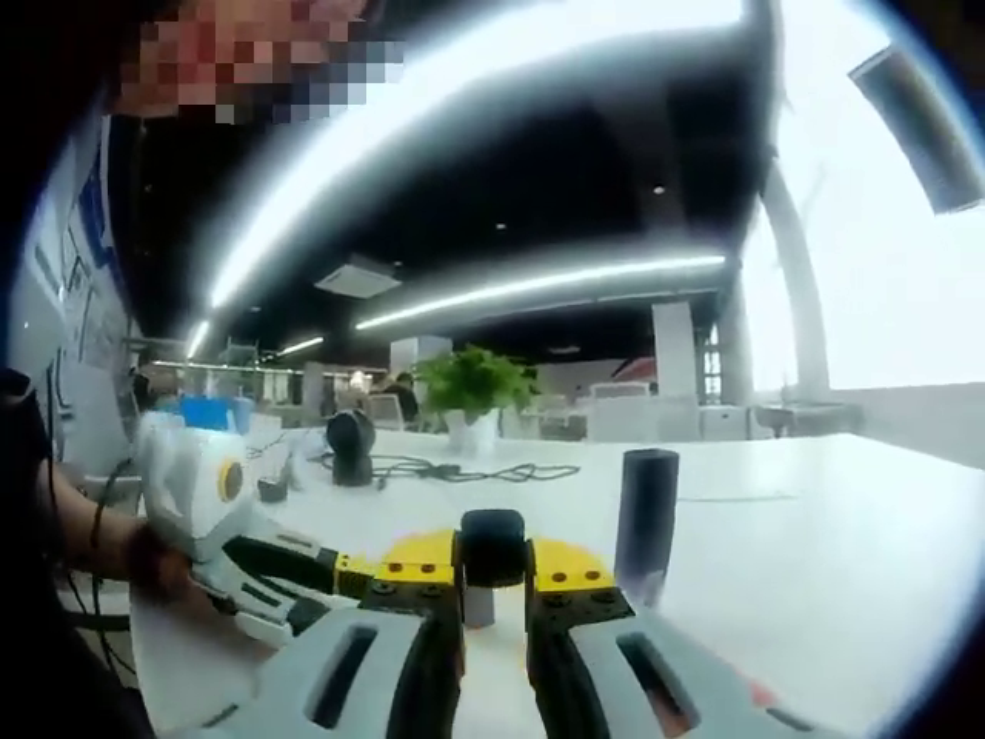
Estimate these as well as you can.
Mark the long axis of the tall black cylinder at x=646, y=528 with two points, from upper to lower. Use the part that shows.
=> x=653, y=450 and x=633, y=605
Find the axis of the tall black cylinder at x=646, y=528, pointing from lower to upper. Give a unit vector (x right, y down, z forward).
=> [0.02, -1.00, 0.09]
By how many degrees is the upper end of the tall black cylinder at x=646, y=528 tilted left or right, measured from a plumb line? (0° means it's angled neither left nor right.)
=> 1 degree right
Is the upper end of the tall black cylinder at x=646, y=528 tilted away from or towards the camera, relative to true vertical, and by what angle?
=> 0 degrees
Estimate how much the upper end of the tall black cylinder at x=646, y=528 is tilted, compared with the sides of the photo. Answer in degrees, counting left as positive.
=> -8
